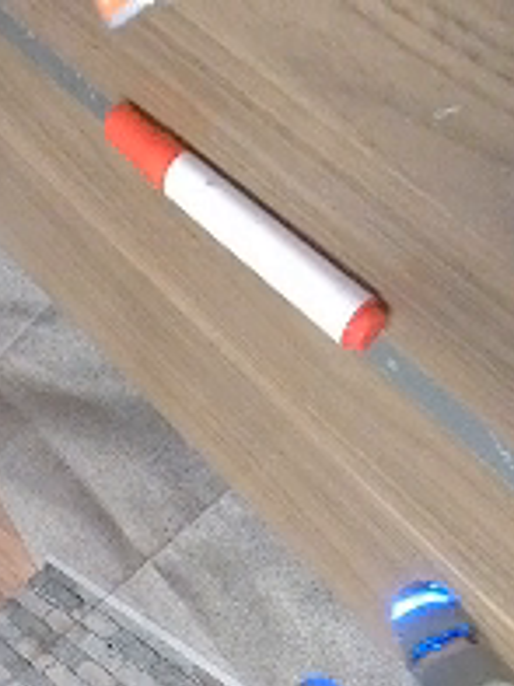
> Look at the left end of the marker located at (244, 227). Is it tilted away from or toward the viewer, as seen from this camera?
away
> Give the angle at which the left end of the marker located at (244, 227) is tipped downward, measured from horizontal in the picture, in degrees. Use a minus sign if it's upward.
-40
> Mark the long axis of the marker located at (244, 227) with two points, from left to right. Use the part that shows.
(108, 114) and (376, 337)
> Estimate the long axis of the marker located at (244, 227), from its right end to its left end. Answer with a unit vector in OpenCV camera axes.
[-0.70, -0.57, 0.43]
